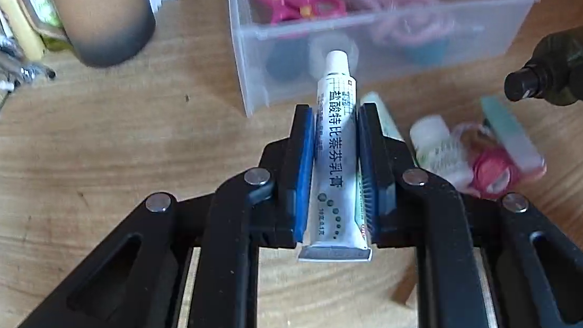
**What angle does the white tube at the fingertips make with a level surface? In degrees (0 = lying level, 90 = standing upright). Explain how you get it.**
Ends: lower (335, 261); upper (337, 51)
Axis, upper to lower (right, down, forward): [-0.09, 0.91, -0.41]
Up: [-0.02, -0.44, -0.90]
Result: 2°

